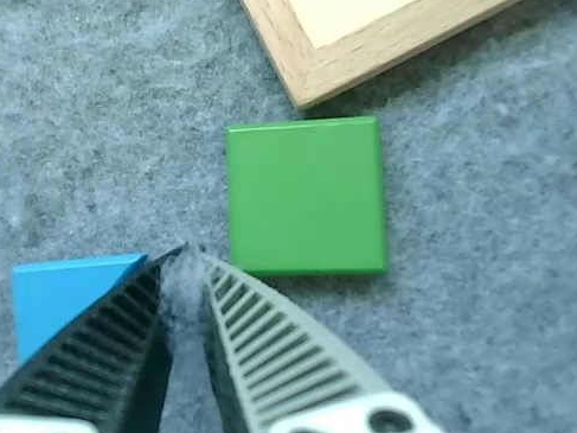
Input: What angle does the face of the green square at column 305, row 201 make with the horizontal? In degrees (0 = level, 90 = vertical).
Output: 1°
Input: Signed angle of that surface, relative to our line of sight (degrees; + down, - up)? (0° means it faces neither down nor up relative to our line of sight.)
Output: -2
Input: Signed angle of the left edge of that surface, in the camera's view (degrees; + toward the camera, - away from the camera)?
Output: -2
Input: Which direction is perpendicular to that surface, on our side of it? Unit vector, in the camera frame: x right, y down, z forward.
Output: x=-0.06, y=-0.01, z=-1.00
